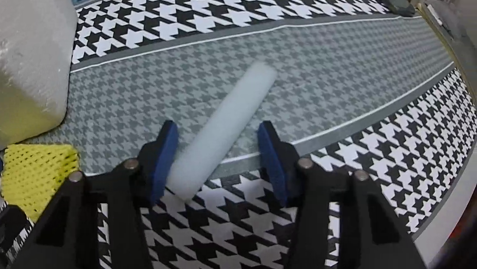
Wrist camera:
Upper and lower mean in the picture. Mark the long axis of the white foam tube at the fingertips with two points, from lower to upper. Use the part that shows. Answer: x=172, y=191 and x=268, y=65
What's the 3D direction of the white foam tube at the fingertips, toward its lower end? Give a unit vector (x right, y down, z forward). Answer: (-0.56, 0.79, -0.24)
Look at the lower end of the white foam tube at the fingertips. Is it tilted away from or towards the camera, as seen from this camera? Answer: towards
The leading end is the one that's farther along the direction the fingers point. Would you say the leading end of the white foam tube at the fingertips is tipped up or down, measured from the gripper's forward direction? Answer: up
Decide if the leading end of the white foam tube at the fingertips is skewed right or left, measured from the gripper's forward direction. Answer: right
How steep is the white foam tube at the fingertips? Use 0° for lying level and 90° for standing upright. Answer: 2°
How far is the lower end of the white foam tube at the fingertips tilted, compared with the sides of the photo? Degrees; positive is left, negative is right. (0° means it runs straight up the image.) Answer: 37
